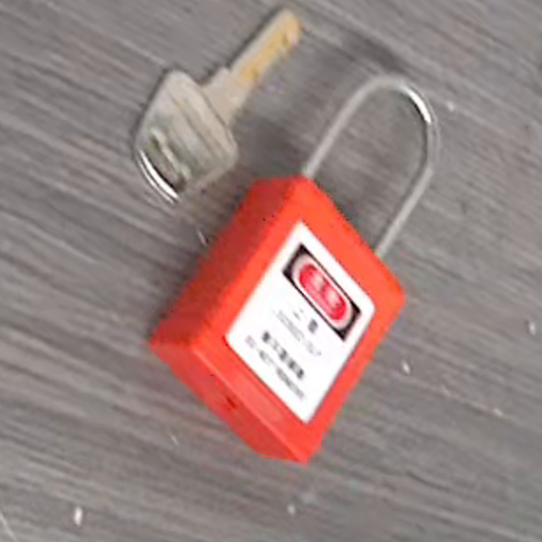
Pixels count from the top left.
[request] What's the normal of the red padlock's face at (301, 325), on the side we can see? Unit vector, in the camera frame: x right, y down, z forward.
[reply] (0.58, 0.00, -0.81)
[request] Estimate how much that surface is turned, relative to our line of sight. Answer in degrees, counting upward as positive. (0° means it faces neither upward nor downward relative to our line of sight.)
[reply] -2
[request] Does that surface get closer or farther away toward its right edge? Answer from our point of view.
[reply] Farther away.
